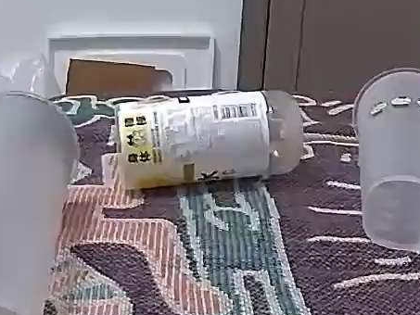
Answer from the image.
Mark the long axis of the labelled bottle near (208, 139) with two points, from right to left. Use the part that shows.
(303, 130) and (113, 149)
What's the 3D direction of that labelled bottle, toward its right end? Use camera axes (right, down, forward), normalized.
x=0.98, y=-0.10, z=0.17
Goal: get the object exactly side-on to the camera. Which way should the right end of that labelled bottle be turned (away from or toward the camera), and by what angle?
turn it 10° toward the camera
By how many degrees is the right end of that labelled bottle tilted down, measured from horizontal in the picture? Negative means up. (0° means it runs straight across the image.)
-6
